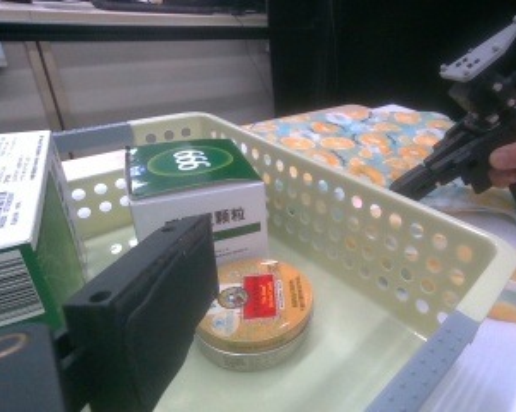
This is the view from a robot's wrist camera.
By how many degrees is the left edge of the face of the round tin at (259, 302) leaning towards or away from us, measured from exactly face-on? away by 4 degrees
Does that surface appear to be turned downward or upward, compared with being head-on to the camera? up
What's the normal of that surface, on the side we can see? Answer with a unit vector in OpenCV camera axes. x=-0.03, y=-0.84, z=-0.54
